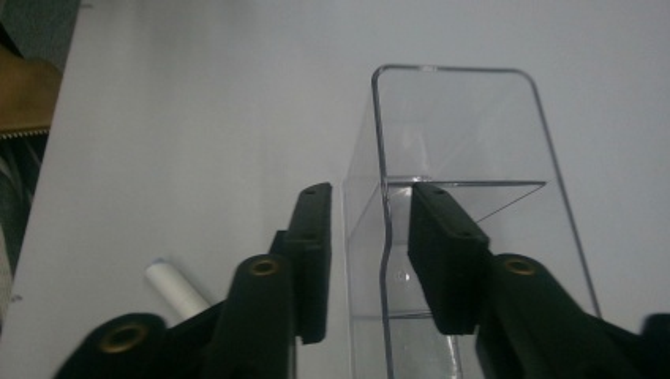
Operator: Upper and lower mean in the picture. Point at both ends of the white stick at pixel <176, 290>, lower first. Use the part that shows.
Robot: <200, 315> and <151, 264>
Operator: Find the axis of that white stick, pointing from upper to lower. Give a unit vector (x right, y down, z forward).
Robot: (0.76, 0.62, -0.19)
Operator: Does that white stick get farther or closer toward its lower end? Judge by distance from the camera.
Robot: Closer
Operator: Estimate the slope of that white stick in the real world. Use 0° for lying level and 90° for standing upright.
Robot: 3 deg
